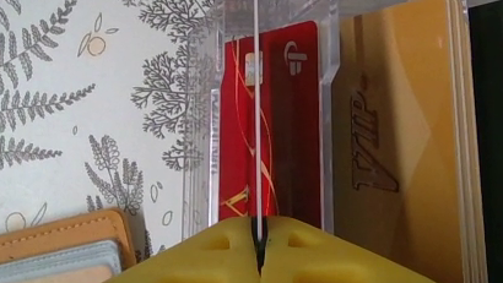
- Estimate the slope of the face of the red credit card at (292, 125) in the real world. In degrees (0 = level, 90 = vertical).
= 44°
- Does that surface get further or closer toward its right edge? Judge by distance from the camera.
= closer
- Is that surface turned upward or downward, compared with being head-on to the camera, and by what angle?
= 3° upward
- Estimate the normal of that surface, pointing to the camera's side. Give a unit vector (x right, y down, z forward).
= [-0.74, -0.02, -0.67]
